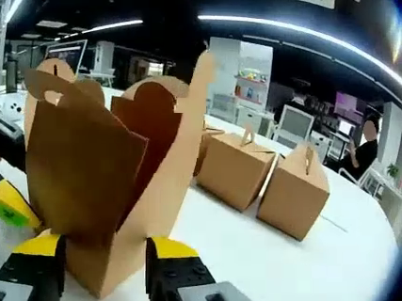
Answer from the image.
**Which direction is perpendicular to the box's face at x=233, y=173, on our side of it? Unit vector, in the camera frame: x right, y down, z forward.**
[-0.52, 0.12, -0.85]

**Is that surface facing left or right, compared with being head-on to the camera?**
Left

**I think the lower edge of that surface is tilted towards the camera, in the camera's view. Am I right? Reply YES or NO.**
NO

